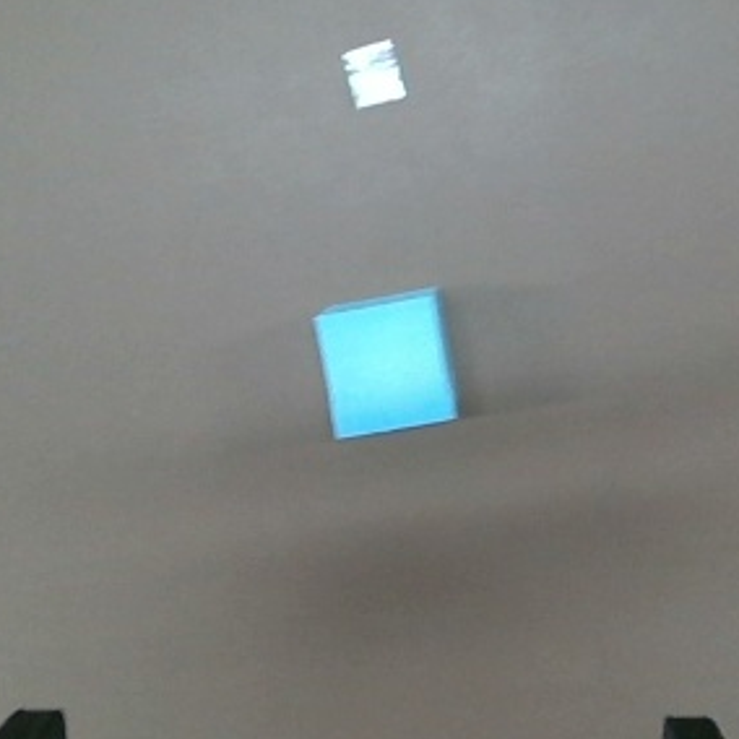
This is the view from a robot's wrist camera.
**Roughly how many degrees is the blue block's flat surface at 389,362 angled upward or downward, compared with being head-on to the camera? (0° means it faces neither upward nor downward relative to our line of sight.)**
7° down

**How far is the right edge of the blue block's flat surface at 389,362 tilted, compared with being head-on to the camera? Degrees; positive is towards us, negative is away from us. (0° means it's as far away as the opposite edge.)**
4

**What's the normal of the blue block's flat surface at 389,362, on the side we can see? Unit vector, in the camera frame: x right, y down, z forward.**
[-0.08, 0.14, -0.99]

